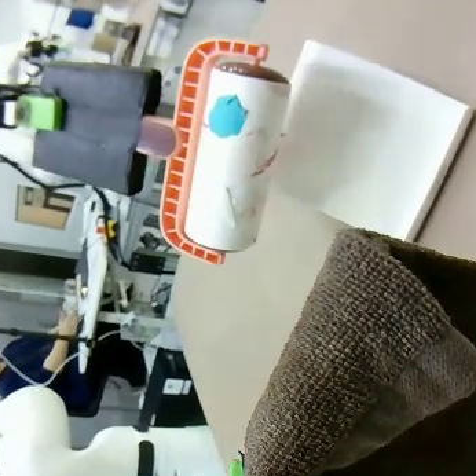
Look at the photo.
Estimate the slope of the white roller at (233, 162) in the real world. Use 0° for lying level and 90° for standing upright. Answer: 8°
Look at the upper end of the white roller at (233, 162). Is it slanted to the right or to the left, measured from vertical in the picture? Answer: right
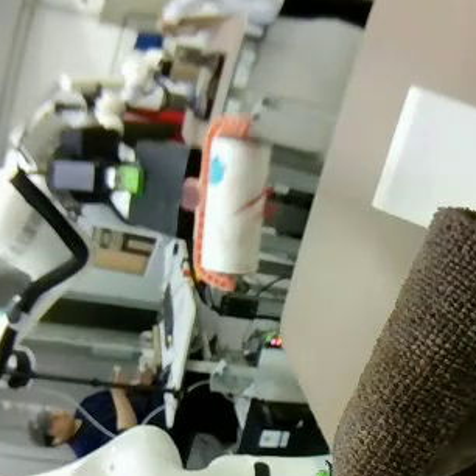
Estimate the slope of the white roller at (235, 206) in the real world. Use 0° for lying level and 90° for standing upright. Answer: 9°
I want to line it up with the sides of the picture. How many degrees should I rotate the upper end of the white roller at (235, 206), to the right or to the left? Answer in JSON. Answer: {"turn": "left", "degrees": 5}
